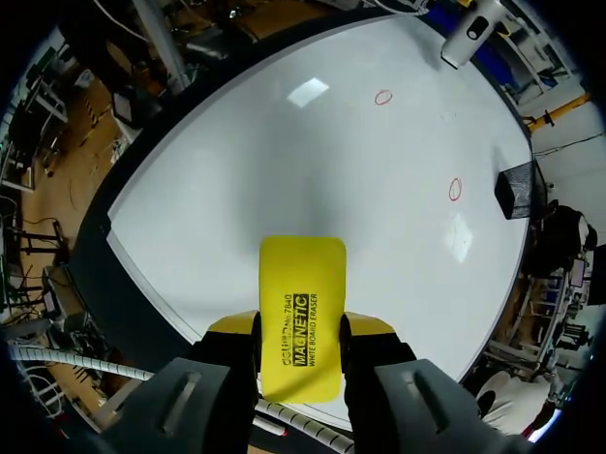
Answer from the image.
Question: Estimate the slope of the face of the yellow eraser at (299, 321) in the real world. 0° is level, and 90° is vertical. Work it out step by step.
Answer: Normal (right, down, forward): (0.04, -0.21, -0.98)
Up: (0.11, -0.08, -0.99)
Result: 9 degrees

